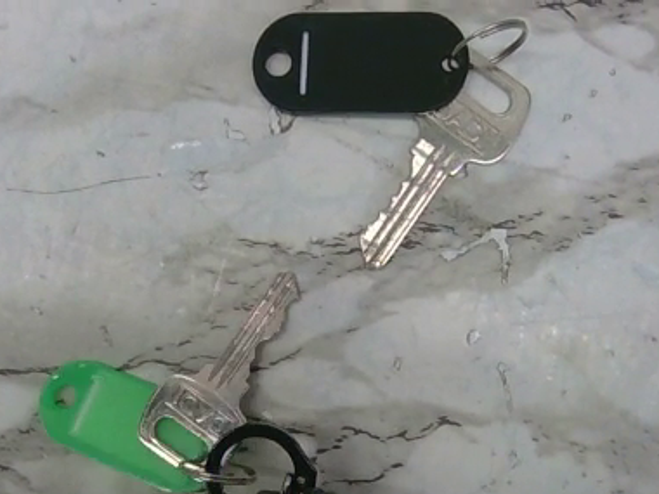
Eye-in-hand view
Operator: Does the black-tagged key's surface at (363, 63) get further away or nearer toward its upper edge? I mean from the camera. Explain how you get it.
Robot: Normal (right, down, forward): (-0.10, -0.11, -0.99)
Result: further away
